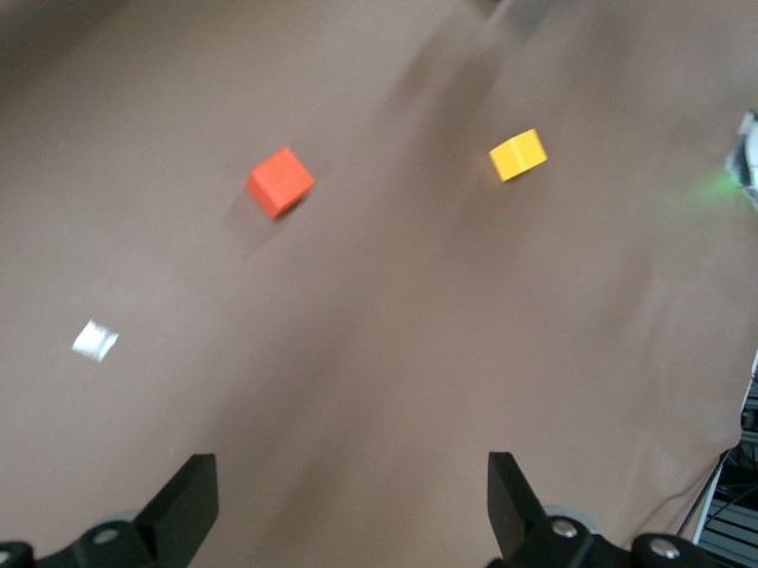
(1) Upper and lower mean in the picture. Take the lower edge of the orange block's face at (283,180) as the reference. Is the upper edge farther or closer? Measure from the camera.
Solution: farther
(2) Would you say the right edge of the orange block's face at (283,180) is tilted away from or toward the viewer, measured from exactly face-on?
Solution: away
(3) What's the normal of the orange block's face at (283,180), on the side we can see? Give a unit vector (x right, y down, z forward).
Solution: [0.39, -0.12, -0.91]
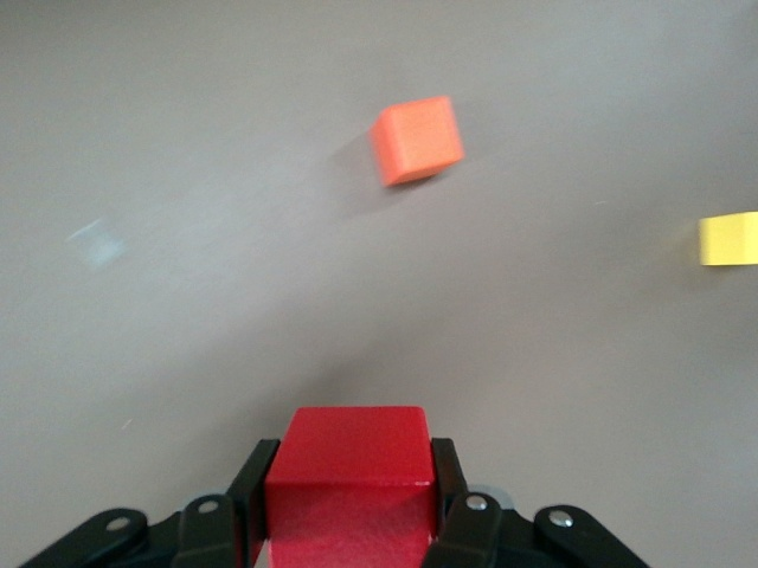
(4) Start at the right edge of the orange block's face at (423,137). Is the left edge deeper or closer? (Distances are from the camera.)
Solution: closer
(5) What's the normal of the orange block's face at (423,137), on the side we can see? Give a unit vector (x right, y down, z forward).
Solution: [0.24, 0.00, -0.97]
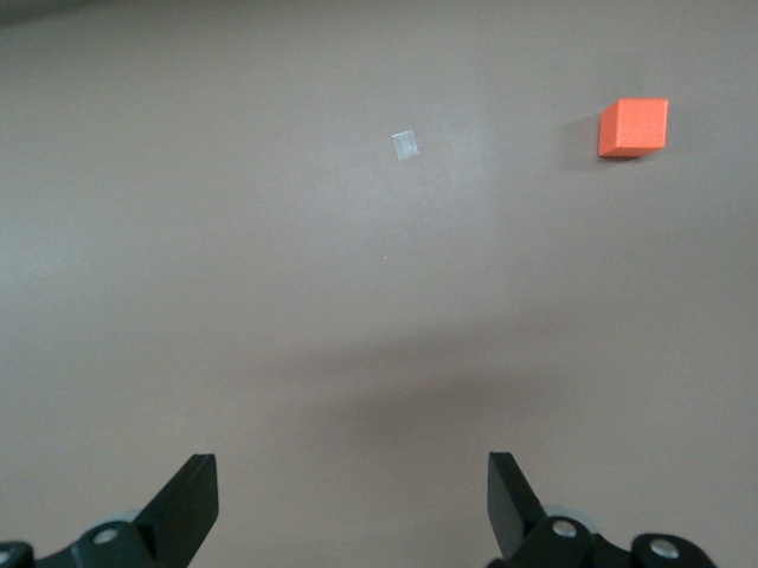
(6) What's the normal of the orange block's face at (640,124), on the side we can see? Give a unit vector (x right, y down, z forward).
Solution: [-0.09, 0.08, -0.99]
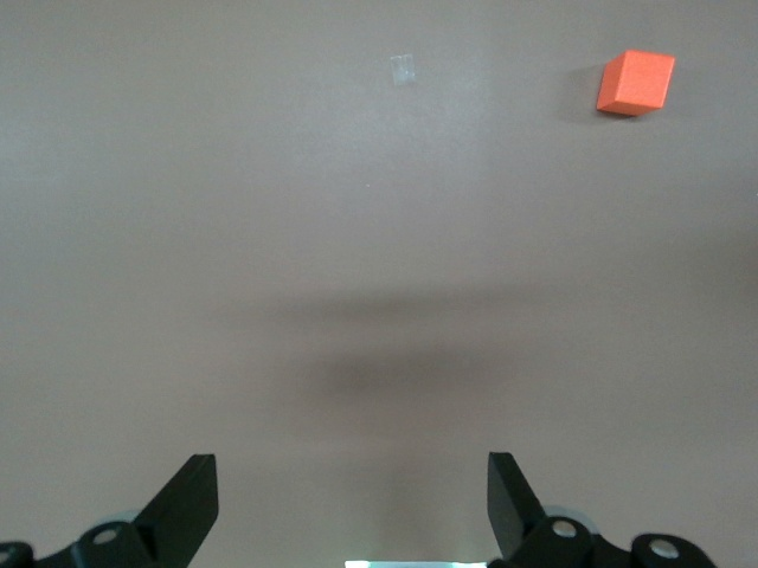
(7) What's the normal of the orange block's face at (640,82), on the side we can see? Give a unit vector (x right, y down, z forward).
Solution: [-0.06, 0.19, -0.98]
